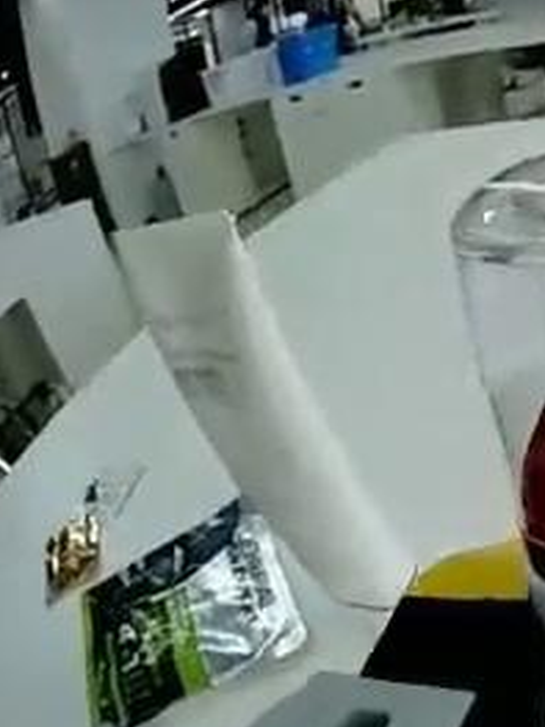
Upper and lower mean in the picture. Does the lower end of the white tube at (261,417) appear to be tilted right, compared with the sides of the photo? yes
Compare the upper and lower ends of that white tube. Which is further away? the lower end
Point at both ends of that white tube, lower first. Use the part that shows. (391,606) and (167,208)
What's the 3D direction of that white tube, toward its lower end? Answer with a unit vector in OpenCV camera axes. [0.42, 0.81, 0.41]
